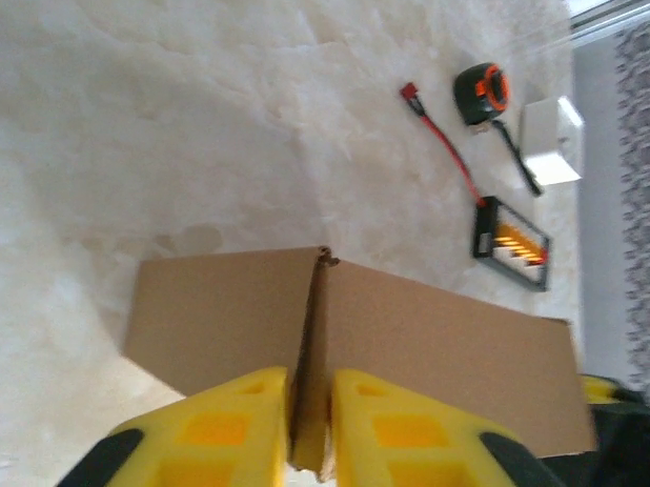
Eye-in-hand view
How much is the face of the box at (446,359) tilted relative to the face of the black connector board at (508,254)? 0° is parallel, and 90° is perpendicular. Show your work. Normal (right, down, forward): x=0.61, y=-0.25, z=-0.75
Other normal: x=0.64, y=-0.03, z=-0.77
Result: 13 degrees.
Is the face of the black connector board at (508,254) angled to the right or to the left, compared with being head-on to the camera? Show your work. Normal (right, down, forward): x=0.64, y=-0.03, z=-0.77
Result: Right.
